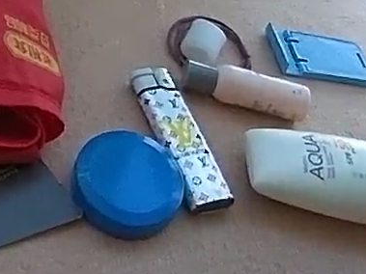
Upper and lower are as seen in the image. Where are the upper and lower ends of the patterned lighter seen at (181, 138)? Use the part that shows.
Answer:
(141, 66) and (218, 211)
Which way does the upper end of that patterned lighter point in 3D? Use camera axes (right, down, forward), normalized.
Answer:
x=-0.42, y=-0.77, z=0.47
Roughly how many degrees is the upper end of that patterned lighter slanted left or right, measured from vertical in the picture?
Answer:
left by 28°
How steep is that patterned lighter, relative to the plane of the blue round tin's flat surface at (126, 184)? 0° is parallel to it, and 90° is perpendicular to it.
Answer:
2°
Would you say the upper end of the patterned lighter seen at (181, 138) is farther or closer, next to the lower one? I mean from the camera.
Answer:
farther
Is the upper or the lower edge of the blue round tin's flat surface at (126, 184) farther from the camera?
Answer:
the upper edge
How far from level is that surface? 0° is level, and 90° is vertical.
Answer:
1°
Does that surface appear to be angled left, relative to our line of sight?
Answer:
no
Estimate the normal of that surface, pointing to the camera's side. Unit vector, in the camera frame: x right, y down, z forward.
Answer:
x=0.34, y=-0.59, z=-0.74
